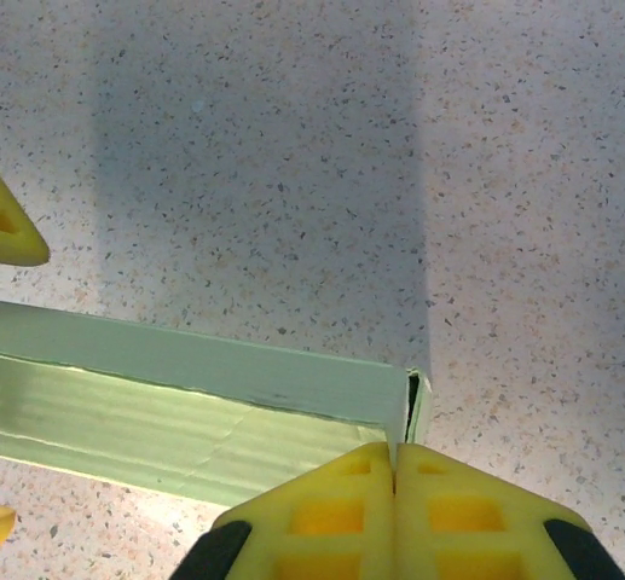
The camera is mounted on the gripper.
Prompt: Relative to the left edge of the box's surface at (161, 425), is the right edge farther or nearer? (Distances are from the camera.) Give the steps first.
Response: Normal (right, down, forward): [-0.25, -0.05, -0.97]
Result: nearer

